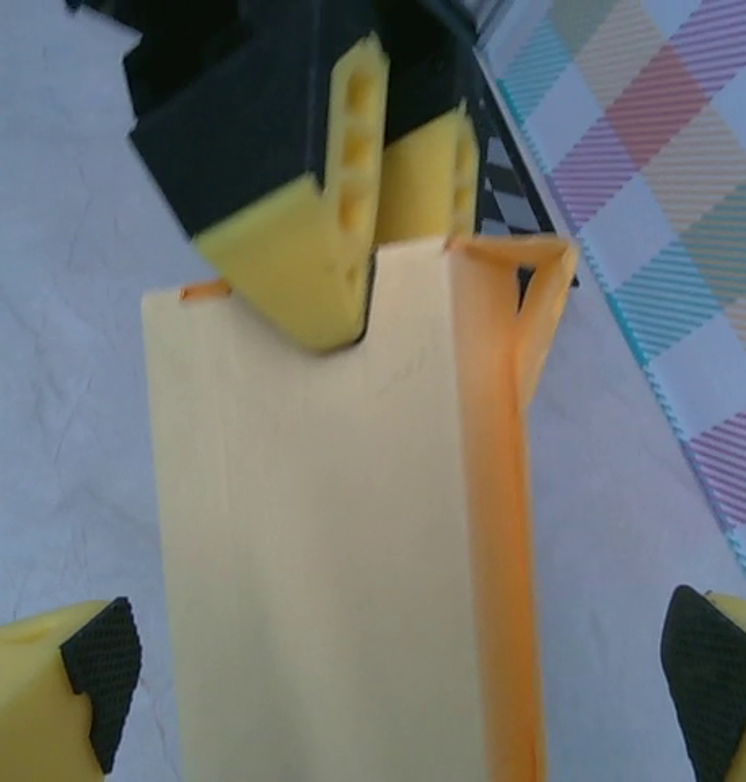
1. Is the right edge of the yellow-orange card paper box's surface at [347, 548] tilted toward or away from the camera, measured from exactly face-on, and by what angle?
36° toward the camera
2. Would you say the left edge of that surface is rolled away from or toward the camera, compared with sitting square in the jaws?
Away from the camera
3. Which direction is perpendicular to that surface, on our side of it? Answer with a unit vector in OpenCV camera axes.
x=-0.54, y=0.06, z=-0.84
